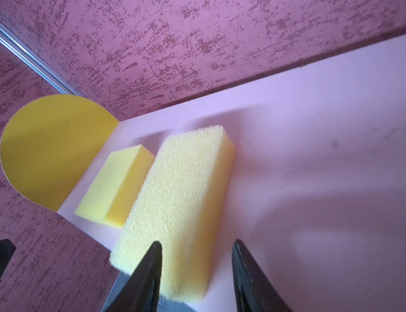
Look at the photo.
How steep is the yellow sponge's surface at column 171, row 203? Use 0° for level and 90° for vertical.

2 degrees

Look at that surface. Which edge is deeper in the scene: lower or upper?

the upper edge

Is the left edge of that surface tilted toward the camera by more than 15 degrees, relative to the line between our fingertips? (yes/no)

no

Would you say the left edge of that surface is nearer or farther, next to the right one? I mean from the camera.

farther

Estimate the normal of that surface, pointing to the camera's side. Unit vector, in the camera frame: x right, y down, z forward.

x=-0.48, y=-0.57, z=-0.67

